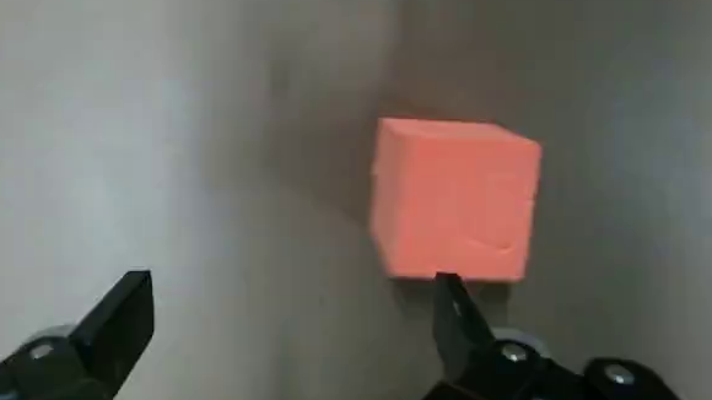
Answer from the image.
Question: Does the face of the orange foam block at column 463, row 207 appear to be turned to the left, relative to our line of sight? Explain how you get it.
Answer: Normal (right, down, forward): [0.10, 0.28, -0.96]
Result: nope

